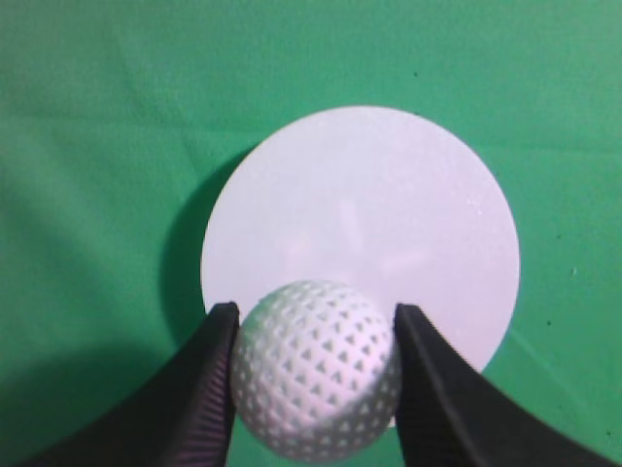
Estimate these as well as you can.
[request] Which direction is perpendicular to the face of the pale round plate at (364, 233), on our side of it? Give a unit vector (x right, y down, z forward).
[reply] (0.02, 0.07, -1.00)
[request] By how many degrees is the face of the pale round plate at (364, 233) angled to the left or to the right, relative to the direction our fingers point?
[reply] right by 2 deg
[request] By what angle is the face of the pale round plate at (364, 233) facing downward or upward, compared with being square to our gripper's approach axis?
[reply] up by 19 deg
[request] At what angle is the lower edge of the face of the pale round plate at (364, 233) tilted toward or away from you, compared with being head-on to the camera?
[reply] away by 4 deg
